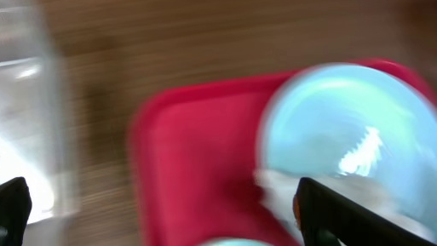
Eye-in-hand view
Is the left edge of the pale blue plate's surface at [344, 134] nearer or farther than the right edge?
nearer
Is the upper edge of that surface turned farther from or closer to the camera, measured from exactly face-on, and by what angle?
farther from the camera by 5 degrees
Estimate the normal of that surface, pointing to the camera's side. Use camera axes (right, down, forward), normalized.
[0.22, -0.09, -0.97]
